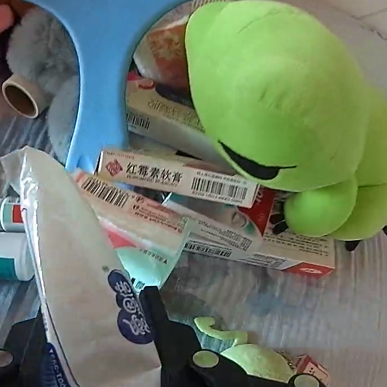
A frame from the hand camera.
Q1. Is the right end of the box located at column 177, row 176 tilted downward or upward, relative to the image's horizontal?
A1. down

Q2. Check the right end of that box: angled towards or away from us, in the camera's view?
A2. away

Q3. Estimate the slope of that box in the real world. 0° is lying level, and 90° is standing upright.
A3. 10°

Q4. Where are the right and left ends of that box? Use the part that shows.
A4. column 256, row 193 and column 98, row 161

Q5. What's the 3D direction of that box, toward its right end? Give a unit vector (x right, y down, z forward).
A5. (0.93, 0.18, 0.31)

